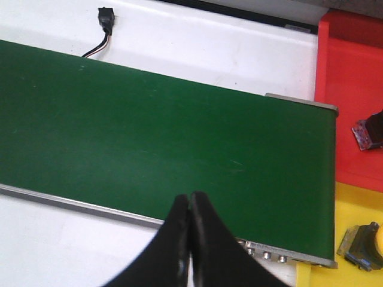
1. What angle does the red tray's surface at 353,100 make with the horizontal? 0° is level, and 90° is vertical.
1°.
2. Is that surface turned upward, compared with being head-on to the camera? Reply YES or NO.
YES
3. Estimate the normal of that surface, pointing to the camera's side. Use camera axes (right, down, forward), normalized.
[0.06, -0.39, -0.92]
